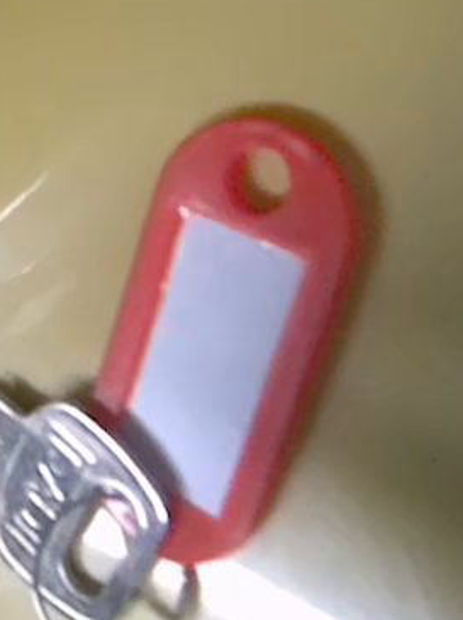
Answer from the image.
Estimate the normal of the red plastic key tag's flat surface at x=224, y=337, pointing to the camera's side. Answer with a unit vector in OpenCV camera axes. (-0.34, 0.16, -0.93)
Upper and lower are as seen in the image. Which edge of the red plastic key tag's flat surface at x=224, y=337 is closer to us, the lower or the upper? The upper edge.
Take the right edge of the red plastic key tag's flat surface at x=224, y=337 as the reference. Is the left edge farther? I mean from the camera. Yes.
